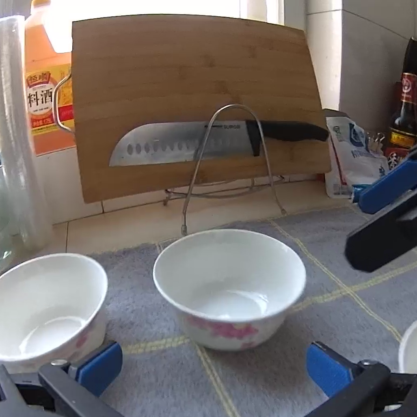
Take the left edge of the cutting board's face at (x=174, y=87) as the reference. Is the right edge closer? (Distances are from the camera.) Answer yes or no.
No

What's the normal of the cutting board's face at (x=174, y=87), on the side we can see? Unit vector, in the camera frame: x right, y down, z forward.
(0.31, 0.00, -0.95)

